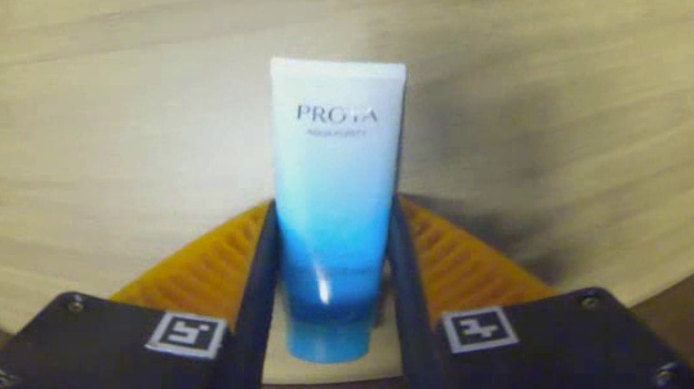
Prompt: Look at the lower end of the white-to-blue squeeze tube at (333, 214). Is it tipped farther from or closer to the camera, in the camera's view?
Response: farther from the camera

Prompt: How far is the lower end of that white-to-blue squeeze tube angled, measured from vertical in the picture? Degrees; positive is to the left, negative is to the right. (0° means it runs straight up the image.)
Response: 2

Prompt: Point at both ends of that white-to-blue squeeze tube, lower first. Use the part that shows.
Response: (327, 364) and (339, 60)

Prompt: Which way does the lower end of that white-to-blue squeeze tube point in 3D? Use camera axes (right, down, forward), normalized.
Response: [-0.04, 0.93, 0.35]

